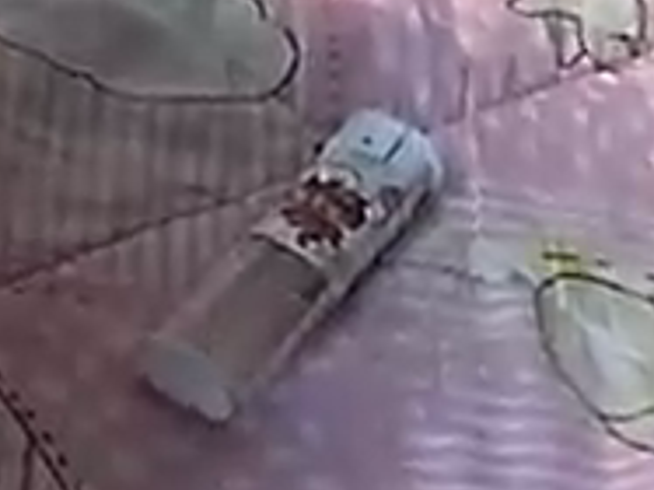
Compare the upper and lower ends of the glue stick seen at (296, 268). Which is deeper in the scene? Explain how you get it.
Ends: upper (420, 127); lower (172, 409)
Axis, lower to upper (right, down, forward): x=0.46, y=-0.52, z=0.72
Result: The upper end.
